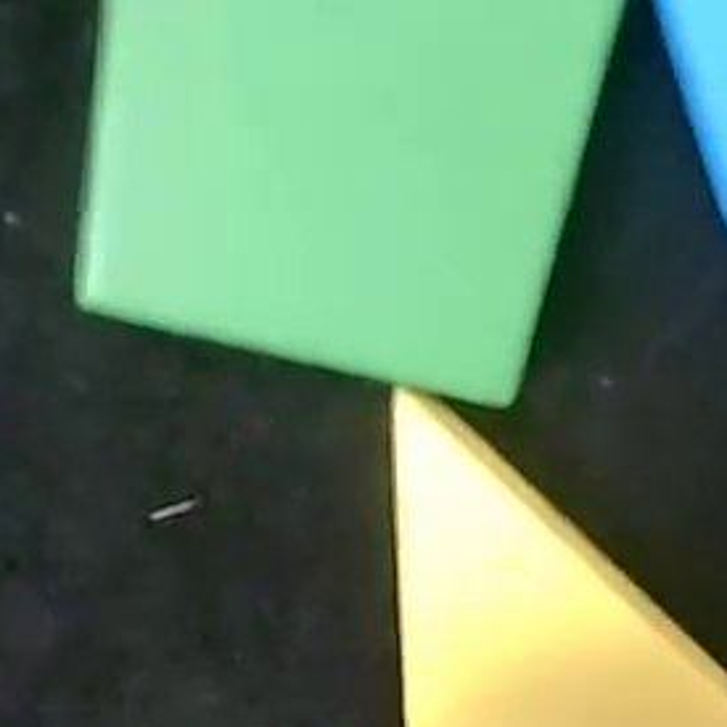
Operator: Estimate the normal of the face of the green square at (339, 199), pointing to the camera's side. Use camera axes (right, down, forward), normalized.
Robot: x=-0.09, y=0.20, z=-0.98
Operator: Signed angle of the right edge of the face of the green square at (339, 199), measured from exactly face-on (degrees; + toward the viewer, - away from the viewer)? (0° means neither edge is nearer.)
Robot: 6
